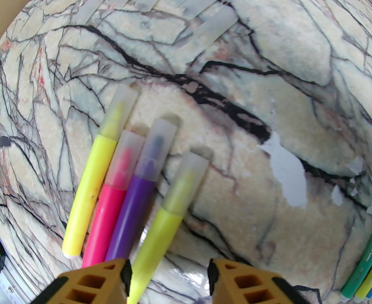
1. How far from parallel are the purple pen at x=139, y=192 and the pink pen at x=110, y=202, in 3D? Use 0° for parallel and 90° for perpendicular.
2°
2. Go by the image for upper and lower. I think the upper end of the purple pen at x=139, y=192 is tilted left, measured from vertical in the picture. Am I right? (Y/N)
N
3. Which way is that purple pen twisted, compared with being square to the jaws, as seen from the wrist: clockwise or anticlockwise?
clockwise
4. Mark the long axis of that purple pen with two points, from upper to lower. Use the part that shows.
x=166, y=120 and x=114, y=264
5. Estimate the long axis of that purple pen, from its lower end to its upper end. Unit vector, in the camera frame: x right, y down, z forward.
[0.34, -0.93, 0.10]
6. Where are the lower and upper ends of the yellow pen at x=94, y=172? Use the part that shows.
x=69, y=258 and x=130, y=87
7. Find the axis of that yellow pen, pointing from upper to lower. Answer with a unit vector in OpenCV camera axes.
[-0.37, 0.93, -0.08]
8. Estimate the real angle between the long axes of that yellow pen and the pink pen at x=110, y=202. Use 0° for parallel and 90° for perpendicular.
2°
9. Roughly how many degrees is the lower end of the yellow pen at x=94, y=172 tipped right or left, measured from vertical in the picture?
left by 19°
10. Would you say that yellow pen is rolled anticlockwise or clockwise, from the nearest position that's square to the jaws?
clockwise
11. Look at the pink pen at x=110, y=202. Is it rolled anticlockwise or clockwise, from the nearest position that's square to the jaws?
clockwise
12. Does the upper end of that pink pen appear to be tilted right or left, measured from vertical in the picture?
right
